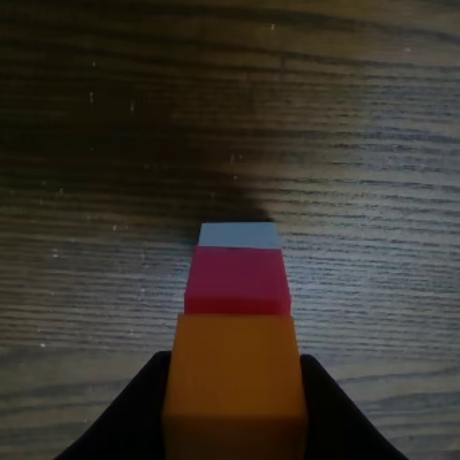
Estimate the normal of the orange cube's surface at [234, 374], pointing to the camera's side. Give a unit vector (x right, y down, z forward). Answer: [0.01, -0.78, -0.62]
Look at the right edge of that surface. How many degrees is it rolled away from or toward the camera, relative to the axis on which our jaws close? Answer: 2 deg away
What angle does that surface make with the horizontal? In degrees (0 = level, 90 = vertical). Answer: 74 deg
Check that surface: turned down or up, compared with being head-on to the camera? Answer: up
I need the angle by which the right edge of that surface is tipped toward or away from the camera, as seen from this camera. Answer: 1 deg away
